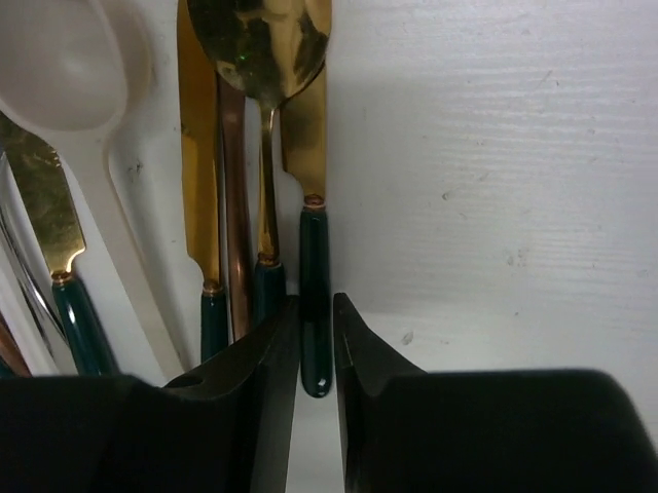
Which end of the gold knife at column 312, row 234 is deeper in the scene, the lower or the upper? The lower end
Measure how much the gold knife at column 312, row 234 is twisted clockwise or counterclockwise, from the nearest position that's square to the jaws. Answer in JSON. {"direction": "counterclockwise", "degrees": 1}
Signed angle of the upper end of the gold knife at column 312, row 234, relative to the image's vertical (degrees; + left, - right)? 3
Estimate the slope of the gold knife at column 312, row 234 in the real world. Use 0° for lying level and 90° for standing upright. 3 degrees
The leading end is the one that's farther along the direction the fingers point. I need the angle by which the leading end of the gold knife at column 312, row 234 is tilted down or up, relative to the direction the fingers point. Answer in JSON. {"direction": "up", "degrees": 62}
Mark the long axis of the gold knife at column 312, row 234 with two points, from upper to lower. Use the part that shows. column 303, row 67 and column 320, row 397
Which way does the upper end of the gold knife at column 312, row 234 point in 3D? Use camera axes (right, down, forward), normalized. [-0.03, -0.93, -0.37]
